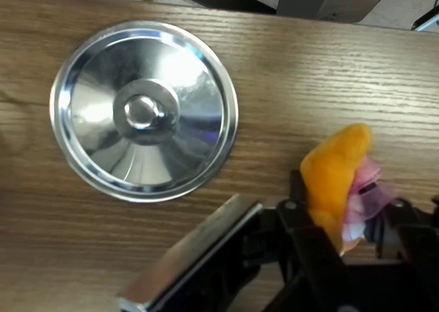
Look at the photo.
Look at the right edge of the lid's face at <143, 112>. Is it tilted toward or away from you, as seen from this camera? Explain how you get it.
Normal (right, down, forward): (-0.09, 0.04, -1.00)
Result: Toward.
